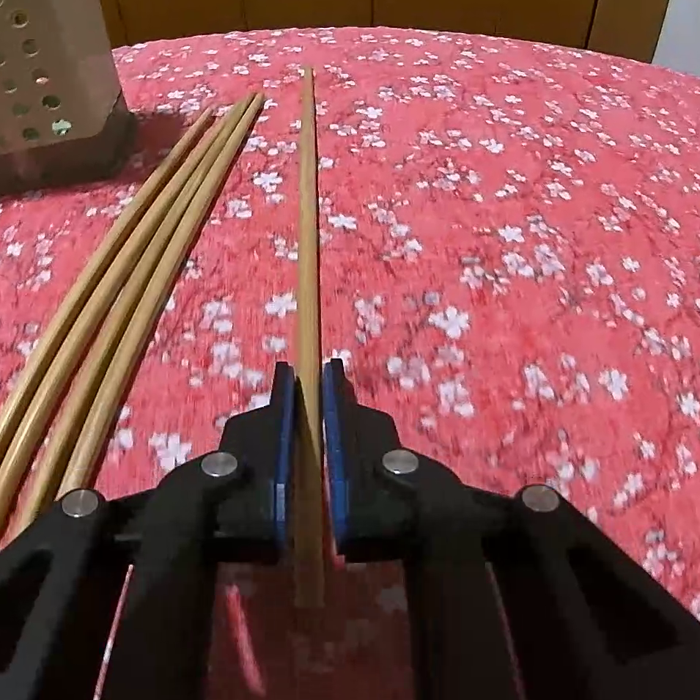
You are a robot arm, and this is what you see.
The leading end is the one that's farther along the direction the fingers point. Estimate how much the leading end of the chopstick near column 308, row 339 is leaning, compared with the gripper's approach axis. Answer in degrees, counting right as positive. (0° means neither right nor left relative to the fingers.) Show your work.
Ends: upper column 308, row 67; lower column 309, row 608
Axis, lower to upper (right, down, forward): (-0.05, -0.87, 0.48)
Fingers: (-0.09, -0.44, 0.90)
Result: 0

